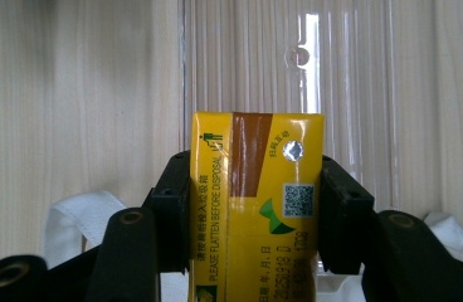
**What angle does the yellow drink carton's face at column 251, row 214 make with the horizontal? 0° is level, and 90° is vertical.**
2 deg.

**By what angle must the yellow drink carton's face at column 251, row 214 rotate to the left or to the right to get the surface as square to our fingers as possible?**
0 deg.

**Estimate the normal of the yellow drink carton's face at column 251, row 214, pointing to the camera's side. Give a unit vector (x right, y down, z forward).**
(0.03, -0.02, -1.00)

